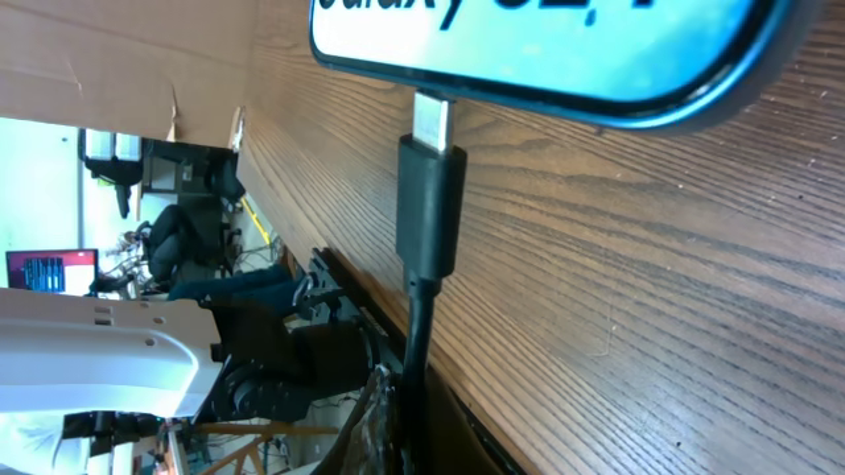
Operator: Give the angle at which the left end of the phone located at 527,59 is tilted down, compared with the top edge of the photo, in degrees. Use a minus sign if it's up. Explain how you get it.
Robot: Ends: left 310,36; right 786,87
Result: -6
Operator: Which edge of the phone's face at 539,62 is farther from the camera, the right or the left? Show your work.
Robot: Normal (right, down, forward): (-0.76, 0.13, -0.64)
Result: Left.
